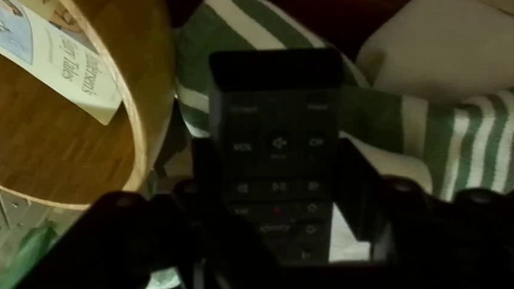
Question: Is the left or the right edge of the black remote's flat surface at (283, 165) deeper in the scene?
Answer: The right edge.

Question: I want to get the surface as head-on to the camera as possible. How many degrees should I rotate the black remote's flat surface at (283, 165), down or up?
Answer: Turn it 27° up.

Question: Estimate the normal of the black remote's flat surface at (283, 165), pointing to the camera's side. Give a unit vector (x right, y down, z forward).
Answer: (0.21, 0.39, -0.89)

